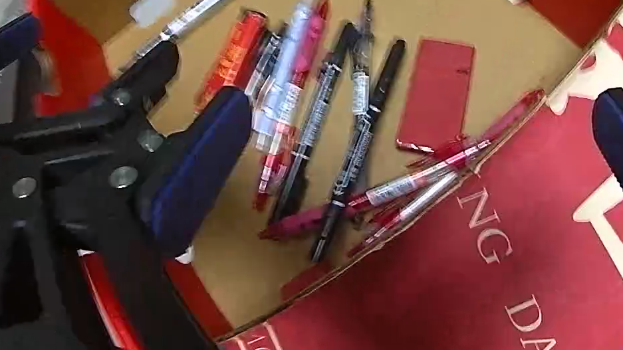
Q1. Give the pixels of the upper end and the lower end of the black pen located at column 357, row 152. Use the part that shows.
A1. column 401, row 39 and column 314, row 262

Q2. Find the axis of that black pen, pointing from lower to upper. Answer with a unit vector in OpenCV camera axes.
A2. [0.39, -0.92, 0.10]

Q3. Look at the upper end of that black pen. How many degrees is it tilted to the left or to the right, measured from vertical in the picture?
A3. right by 21°

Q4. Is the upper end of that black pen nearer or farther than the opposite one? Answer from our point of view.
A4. farther

